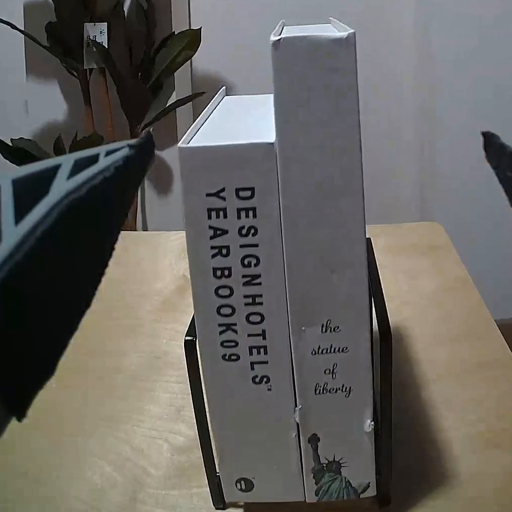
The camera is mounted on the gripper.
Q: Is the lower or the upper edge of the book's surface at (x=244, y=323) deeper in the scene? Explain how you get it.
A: Normal (right, down, forward): (-0.07, 0.47, -0.88)
Result: Lower
